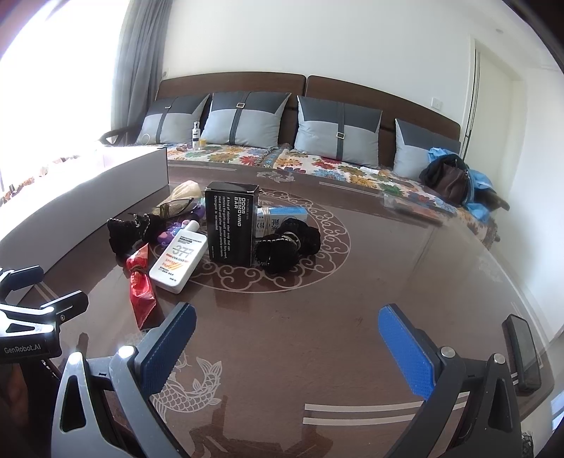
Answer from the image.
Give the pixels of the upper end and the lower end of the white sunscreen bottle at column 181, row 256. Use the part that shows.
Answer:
column 202, row 225 and column 161, row 288
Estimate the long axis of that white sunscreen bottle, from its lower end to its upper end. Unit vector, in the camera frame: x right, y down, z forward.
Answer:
x=0.24, y=-0.66, z=0.71
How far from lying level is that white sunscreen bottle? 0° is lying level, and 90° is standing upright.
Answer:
12 deg
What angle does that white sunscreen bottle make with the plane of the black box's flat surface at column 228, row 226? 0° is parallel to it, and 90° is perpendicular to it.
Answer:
74 deg
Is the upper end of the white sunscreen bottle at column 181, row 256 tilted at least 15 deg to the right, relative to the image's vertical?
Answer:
Yep
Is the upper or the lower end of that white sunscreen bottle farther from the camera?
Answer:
Upper
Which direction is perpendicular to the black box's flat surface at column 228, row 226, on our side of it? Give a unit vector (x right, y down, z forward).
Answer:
x=-0.10, y=0.47, z=-0.87
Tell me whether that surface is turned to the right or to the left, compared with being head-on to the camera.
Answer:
Left
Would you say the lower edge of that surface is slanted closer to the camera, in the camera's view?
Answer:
Nope
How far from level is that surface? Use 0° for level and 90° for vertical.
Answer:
88 deg
